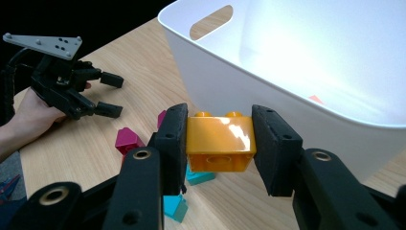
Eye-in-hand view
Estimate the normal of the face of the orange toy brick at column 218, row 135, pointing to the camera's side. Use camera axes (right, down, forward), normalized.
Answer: (0.01, -0.50, -0.87)
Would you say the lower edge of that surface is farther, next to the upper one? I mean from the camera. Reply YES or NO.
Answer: NO
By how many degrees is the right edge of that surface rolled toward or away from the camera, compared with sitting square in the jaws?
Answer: 0 deg
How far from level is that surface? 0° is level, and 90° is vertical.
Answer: 16 deg
